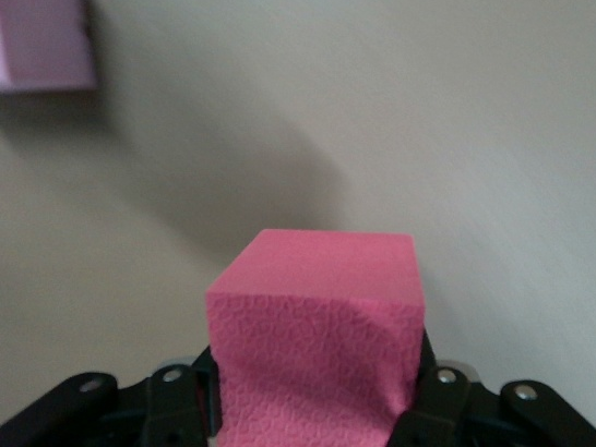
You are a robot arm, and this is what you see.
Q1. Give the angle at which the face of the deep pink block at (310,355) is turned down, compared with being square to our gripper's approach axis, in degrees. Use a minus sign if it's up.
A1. 7

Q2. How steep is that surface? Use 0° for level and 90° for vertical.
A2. 5 deg

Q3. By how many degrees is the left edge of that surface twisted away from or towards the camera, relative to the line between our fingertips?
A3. 4 deg away

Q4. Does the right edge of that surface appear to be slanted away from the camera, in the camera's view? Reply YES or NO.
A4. NO

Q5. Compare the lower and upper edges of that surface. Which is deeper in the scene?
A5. lower

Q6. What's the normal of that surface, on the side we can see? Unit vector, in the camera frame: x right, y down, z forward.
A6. x=-0.19, y=0.28, z=-0.94

